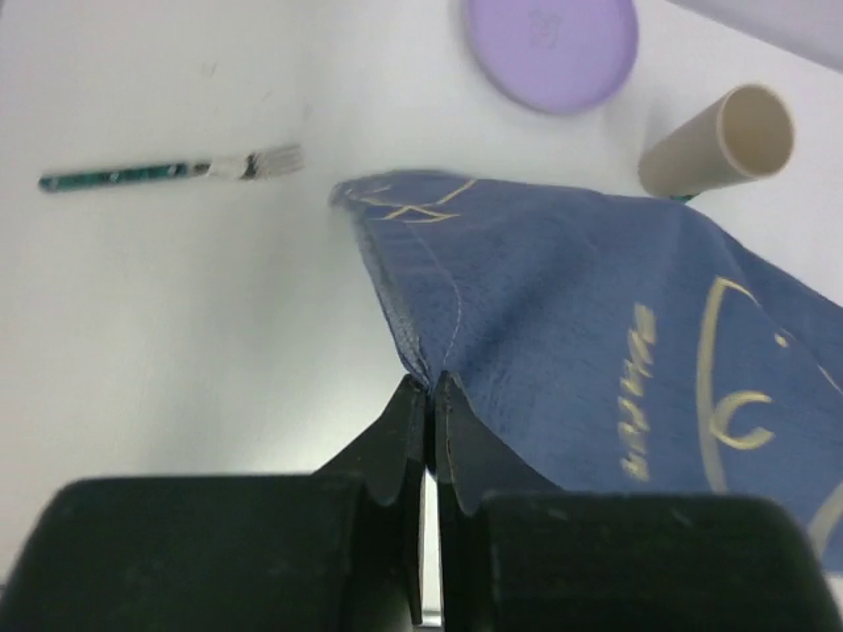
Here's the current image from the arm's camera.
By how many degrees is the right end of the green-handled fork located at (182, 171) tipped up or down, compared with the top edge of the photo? Up by 5 deg
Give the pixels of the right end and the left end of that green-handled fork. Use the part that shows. (303, 161) and (38, 182)
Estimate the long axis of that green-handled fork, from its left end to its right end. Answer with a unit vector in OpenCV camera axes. [0.96, -0.15, 0.24]
